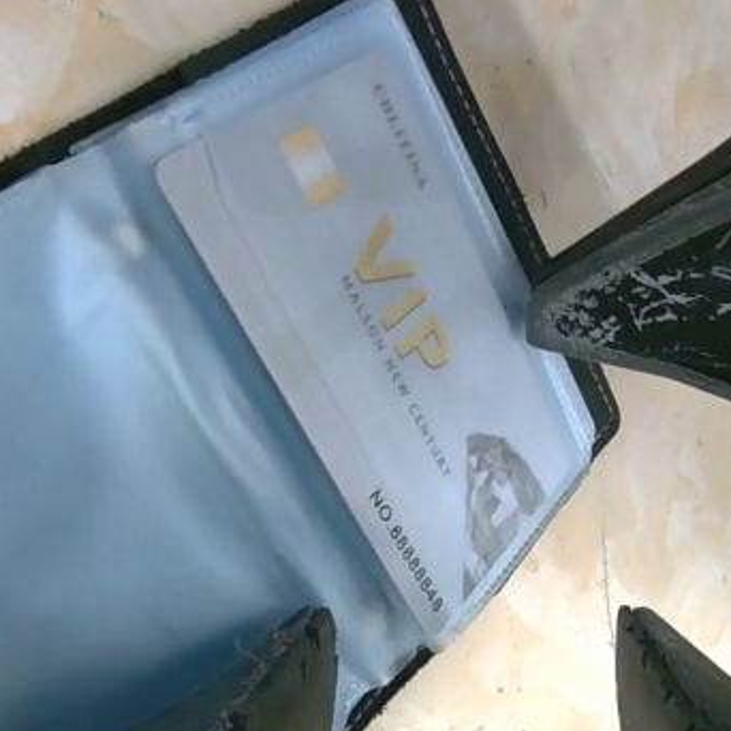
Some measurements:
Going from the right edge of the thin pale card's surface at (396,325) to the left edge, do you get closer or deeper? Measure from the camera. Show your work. Normal (right, down, forward): x=0.65, y=-0.13, z=-0.75
Result: Closer
